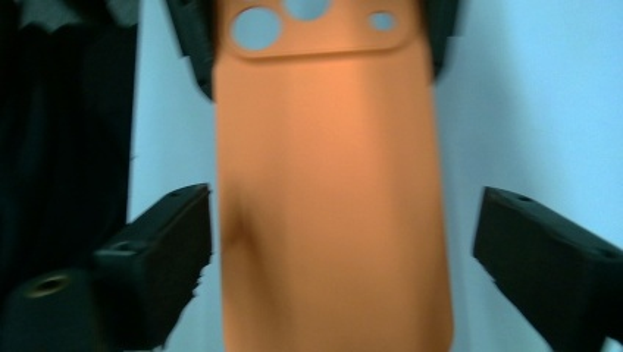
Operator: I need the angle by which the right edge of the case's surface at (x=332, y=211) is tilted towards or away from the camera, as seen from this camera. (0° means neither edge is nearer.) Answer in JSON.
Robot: {"direction": "away", "degrees": 4}
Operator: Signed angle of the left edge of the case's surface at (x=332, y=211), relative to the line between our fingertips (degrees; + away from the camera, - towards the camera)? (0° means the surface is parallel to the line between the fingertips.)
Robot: 1
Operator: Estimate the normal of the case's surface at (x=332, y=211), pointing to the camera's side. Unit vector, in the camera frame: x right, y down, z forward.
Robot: (0.00, -0.12, -0.99)
